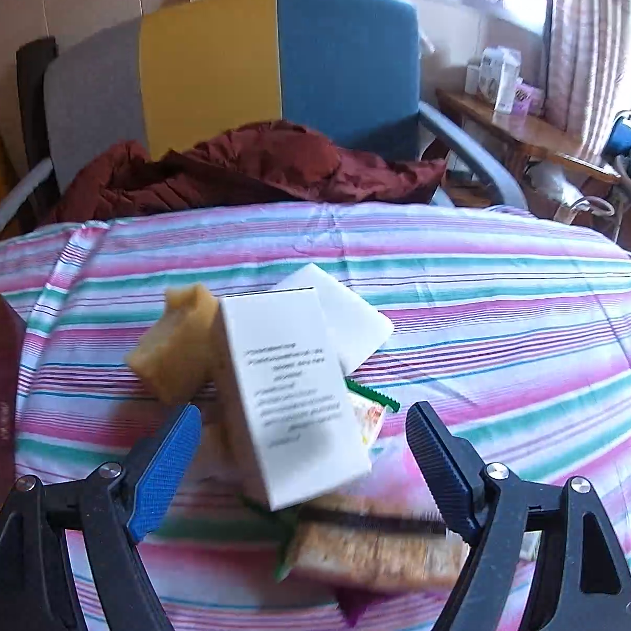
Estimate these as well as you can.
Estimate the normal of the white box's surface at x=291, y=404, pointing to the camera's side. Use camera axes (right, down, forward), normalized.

[0.38, -0.40, -0.83]

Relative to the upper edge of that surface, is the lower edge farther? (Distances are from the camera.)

No

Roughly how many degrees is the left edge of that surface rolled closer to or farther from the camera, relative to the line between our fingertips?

Closer to the camera by 20°

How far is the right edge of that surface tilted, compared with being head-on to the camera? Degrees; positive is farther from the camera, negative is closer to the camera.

19

